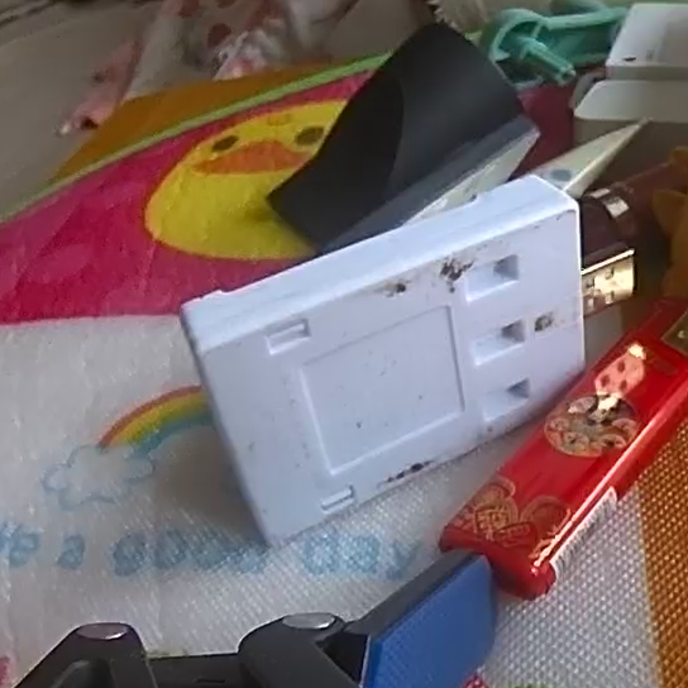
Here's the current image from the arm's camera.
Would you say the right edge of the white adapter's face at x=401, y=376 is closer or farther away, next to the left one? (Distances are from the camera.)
Farther away
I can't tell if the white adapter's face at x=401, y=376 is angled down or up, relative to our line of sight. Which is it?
Down
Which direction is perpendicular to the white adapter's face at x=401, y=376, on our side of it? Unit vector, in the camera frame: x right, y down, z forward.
(0.37, 0.48, -0.79)
